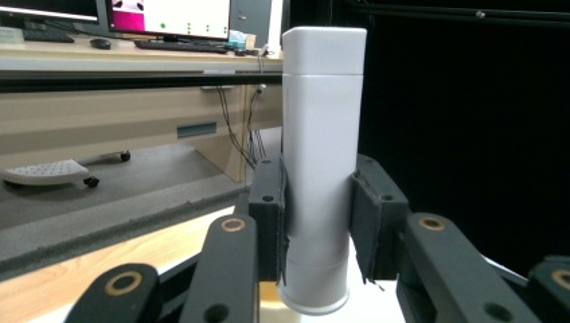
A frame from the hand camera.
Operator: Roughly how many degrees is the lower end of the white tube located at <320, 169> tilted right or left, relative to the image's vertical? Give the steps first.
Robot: Ends: lower <317, 315>; upper <322, 27>
Result: Left by 1°.
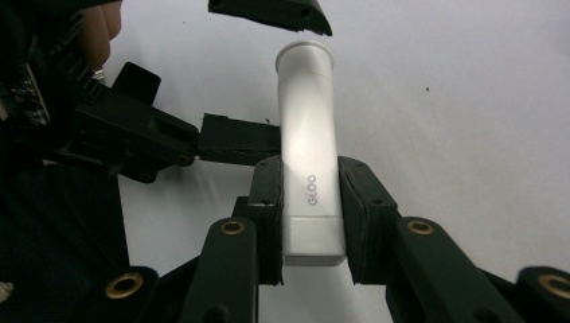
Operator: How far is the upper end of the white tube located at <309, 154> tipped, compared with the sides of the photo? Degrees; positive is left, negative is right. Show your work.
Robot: Ends: upper <302, 40>; lower <315, 266>
Result: 3
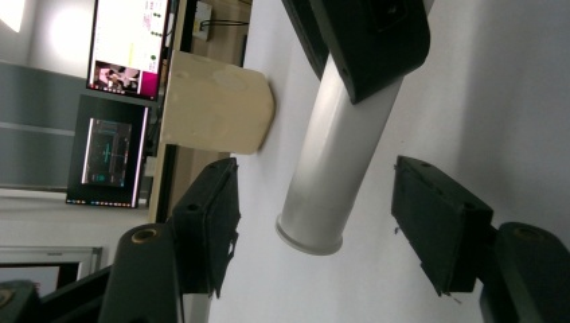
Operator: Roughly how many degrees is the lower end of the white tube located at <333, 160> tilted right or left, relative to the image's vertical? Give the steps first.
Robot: Ends: lower <299, 250>; upper <368, 68>
Result: Left by 21°.
